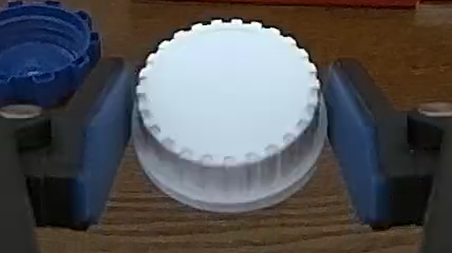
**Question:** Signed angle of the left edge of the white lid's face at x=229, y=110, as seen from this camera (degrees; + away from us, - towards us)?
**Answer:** 2

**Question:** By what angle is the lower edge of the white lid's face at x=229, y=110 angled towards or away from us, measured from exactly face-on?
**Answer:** 32° towards

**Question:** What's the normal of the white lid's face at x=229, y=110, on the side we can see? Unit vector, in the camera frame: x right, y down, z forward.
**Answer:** (-0.03, -0.51, -0.86)

